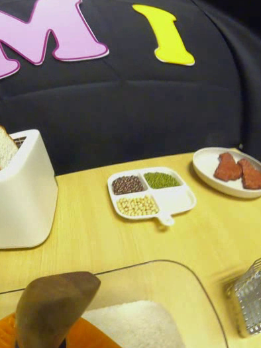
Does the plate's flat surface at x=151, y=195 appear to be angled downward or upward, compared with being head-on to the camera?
upward
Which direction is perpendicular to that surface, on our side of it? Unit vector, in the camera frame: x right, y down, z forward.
[-0.07, -0.85, -0.52]
